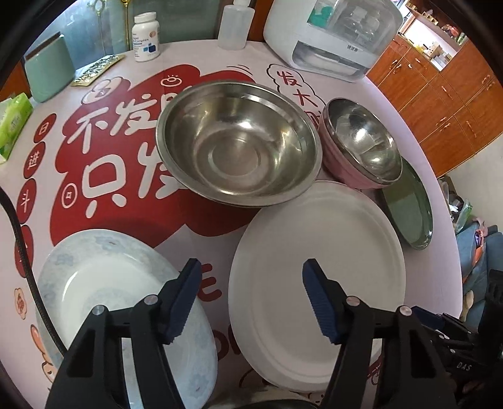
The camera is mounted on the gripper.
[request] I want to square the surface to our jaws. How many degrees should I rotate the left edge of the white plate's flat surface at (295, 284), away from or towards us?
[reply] turn it away from us by 12°
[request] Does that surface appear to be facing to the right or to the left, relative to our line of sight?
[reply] to the right
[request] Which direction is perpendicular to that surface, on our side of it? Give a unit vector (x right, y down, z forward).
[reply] [0.23, -0.36, -0.90]
